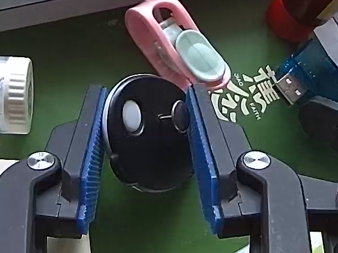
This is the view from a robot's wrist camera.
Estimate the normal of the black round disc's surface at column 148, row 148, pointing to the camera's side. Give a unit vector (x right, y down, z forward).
(0.52, 0.12, -0.85)
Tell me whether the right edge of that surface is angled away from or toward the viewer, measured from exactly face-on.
Away from the viewer
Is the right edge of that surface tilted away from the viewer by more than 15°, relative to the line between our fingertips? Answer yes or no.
Yes
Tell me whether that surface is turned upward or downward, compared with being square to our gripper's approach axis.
Upward
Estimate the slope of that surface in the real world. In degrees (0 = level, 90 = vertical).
28°
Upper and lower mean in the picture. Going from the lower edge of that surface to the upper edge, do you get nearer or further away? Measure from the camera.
Nearer
